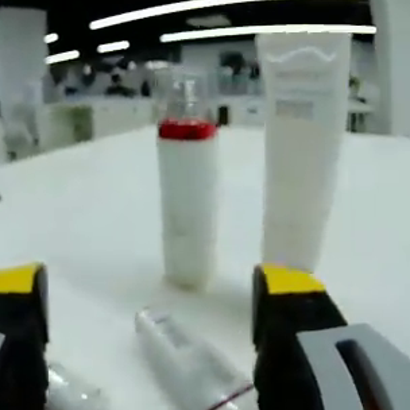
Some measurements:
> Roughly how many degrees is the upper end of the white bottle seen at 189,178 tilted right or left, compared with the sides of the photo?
2 degrees left
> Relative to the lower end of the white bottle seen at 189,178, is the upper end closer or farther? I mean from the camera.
closer
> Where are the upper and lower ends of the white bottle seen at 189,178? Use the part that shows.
183,67 and 191,289
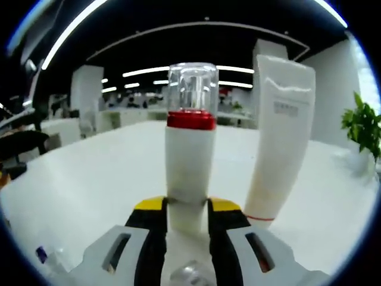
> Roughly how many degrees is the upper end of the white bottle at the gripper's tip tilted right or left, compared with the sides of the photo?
1 degree right
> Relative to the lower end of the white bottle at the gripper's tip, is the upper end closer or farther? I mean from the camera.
closer
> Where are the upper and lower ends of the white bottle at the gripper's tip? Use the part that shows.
190,62 and 186,232
